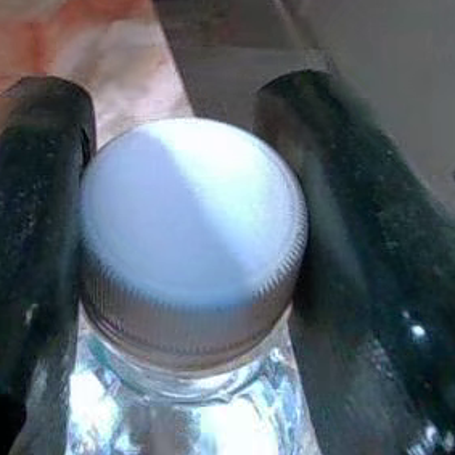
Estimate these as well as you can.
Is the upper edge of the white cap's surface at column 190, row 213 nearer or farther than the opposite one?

farther

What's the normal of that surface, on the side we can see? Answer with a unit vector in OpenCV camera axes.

x=0.02, y=-0.50, z=-0.87

